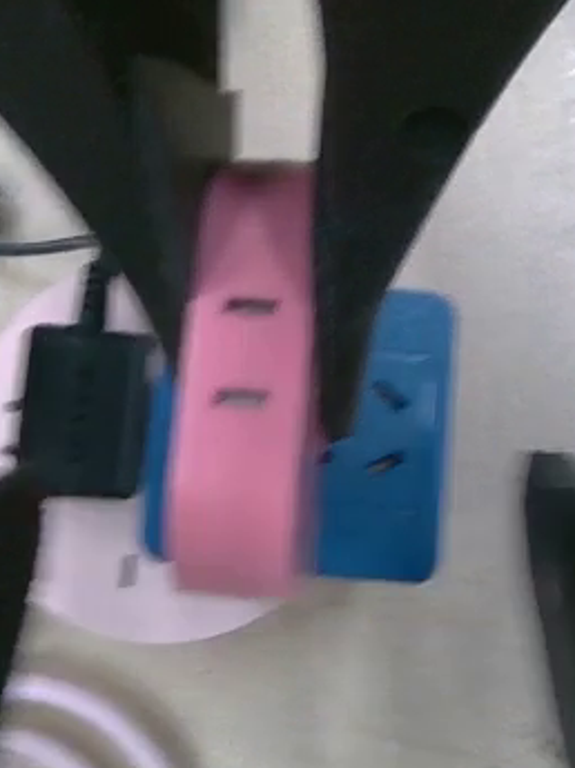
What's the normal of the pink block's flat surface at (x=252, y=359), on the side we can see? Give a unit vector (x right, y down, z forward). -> x=-0.10, y=-0.12, z=-0.99
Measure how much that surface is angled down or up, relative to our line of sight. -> 8° up
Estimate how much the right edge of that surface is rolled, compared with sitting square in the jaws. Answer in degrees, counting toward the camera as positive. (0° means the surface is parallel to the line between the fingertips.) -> 3
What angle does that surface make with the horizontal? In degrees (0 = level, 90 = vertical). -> 3°
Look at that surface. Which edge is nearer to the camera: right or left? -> Right
